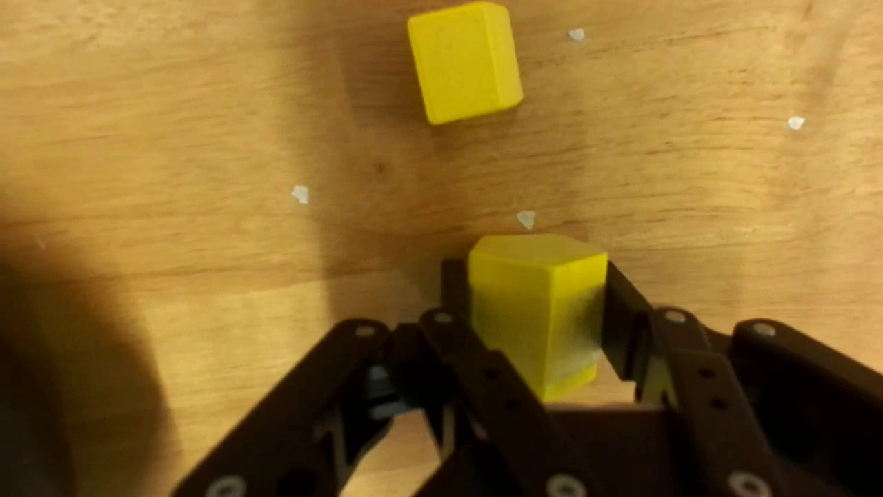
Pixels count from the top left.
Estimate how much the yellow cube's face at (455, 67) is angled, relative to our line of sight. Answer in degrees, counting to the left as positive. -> -7
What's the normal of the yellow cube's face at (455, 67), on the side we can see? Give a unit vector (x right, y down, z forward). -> (0.09, 0.26, -0.96)
